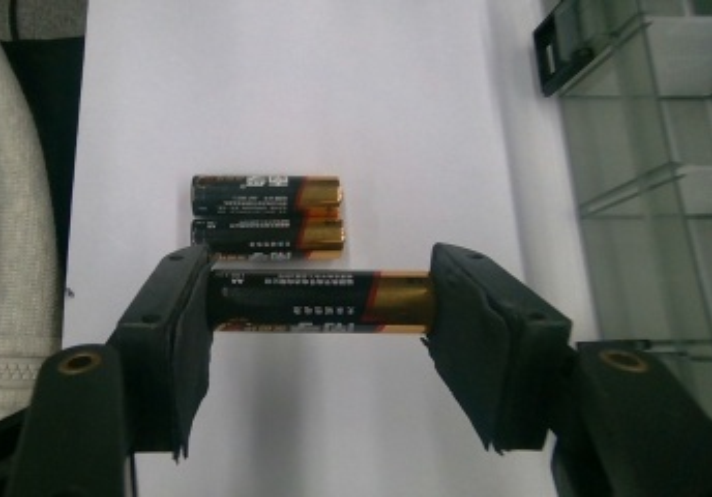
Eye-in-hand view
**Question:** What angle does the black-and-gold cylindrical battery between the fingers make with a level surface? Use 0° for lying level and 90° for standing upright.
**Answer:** 2 degrees

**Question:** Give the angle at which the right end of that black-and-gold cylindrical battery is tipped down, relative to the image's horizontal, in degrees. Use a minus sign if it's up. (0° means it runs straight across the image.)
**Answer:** 2

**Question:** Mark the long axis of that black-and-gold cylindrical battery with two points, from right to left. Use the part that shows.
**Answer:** (433, 305) and (208, 298)

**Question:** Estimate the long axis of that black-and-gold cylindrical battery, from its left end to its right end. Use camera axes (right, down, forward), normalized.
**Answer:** (0.99, 0.03, 0.16)

